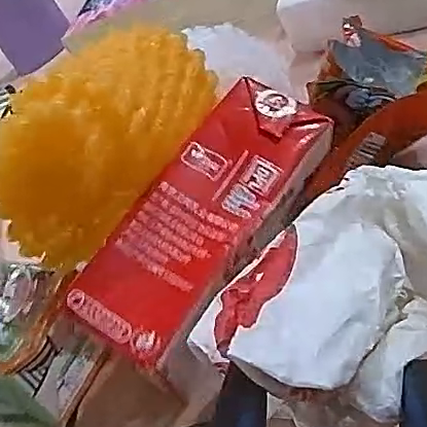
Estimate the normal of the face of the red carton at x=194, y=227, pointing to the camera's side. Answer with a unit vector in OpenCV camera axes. [-0.25, -0.40, -0.88]
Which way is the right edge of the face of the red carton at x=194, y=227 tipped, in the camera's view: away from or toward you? toward me
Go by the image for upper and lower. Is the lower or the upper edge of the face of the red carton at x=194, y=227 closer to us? the lower edge
